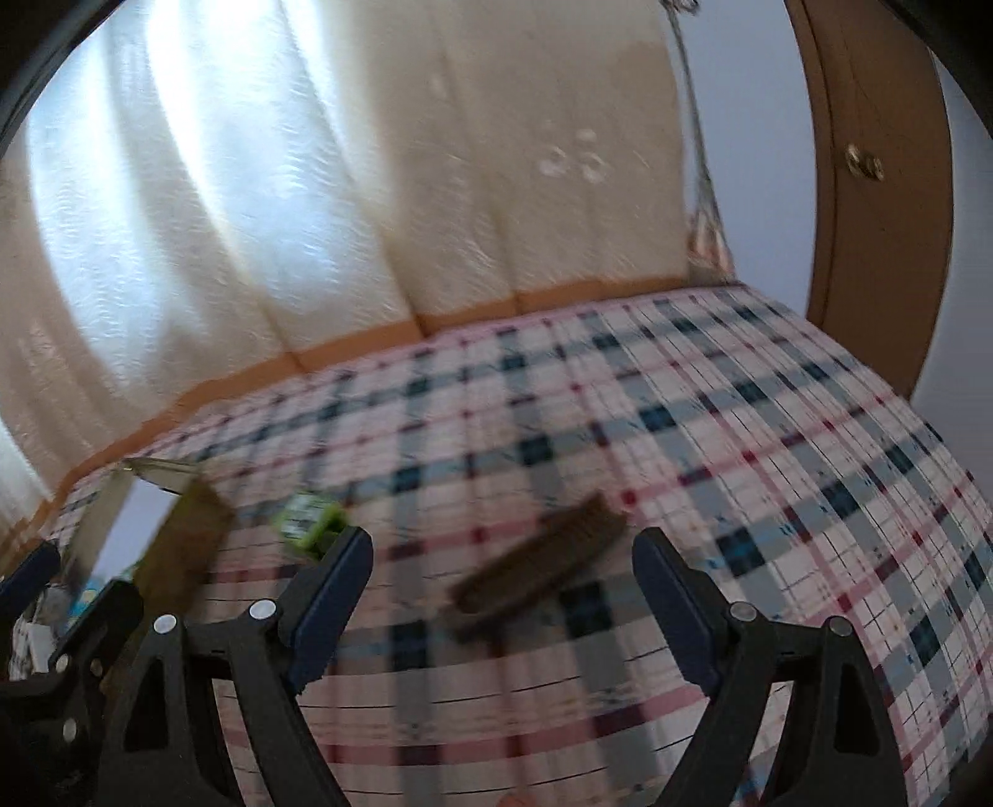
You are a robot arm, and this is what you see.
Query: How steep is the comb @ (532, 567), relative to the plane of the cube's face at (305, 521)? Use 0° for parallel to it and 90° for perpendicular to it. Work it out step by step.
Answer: Ends: right (620, 505); left (440, 624)
Axis, left to right (right, down, forward): [0.84, -0.44, 0.32]
Other normal: [-0.18, -0.78, -0.59]
Result: 0 deg
